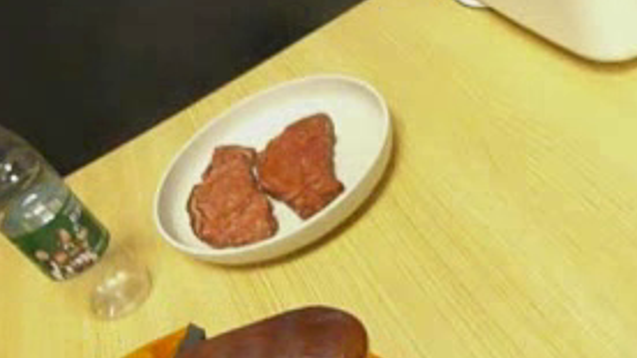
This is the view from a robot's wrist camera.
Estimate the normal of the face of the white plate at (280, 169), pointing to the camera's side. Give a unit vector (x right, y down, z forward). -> (-0.43, -0.63, -0.64)
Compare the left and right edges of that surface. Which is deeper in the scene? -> Left.
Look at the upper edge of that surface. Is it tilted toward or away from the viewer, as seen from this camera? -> Away.
